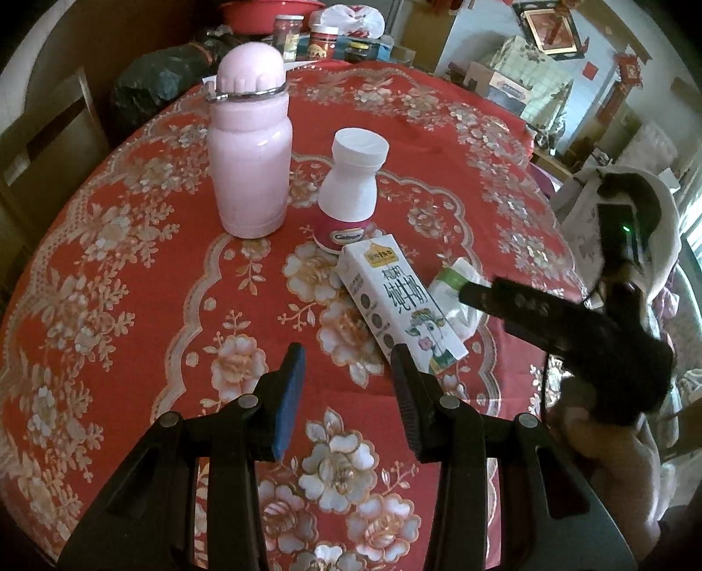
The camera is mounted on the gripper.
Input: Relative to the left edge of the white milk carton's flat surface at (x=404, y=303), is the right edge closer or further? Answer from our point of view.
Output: Further
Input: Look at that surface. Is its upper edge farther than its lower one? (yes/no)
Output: Yes
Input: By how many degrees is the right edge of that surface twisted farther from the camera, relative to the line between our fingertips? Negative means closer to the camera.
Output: 12
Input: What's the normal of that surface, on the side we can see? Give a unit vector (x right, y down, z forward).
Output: [0.24, -0.52, -0.82]
